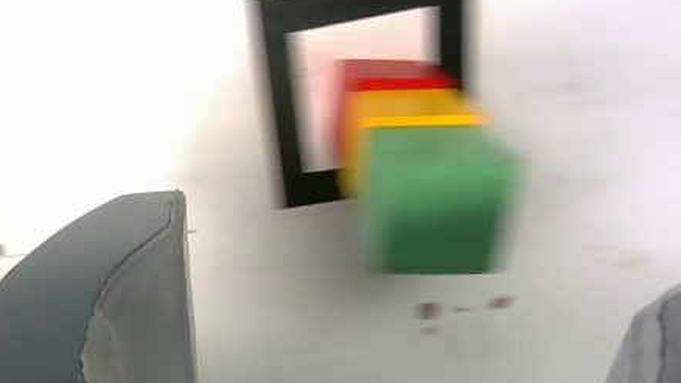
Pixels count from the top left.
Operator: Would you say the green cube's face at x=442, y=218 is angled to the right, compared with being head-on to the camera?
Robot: yes
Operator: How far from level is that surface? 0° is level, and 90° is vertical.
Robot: 0 degrees
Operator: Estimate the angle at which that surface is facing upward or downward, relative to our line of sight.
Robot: 26 degrees downward
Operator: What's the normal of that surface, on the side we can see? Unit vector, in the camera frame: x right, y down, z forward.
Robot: [0.16, 0.38, -0.91]
